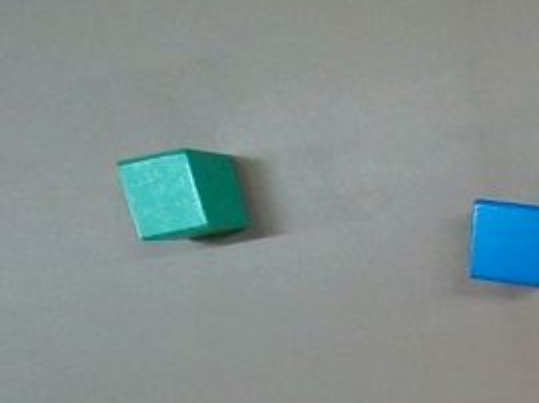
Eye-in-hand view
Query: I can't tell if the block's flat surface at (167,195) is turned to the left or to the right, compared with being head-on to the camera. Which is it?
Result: To the left
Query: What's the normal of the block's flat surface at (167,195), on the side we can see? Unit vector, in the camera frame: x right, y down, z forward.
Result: (-0.46, 0.00, -0.89)
